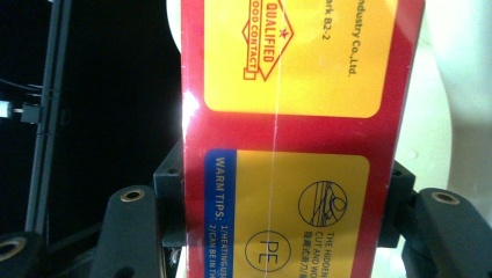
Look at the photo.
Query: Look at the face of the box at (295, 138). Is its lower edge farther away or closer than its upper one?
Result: farther away
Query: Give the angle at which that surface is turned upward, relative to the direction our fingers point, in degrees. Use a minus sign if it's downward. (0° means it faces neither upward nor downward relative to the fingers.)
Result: 1
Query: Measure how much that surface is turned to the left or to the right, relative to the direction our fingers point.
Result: 1° left
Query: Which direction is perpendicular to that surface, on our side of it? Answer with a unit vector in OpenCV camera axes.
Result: [-0.01, 0.30, -0.95]
